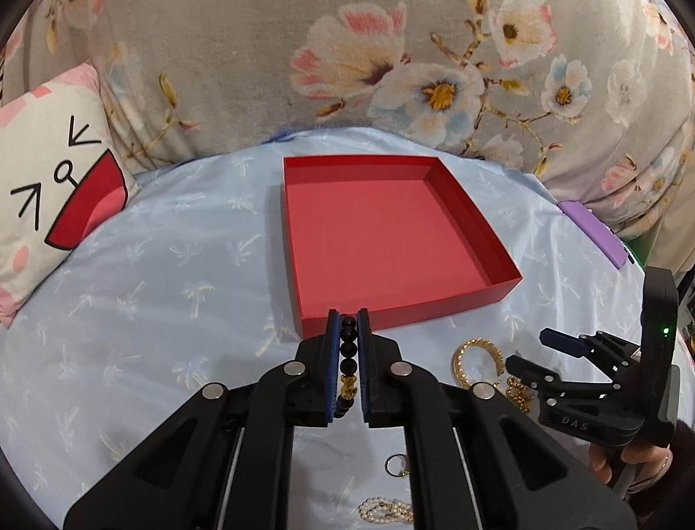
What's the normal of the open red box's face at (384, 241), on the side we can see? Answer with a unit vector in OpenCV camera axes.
[0.12, -0.59, -0.80]
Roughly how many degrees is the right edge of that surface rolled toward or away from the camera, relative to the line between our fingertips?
away by 6 deg
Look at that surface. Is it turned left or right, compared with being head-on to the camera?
right
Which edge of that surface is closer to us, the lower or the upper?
lower
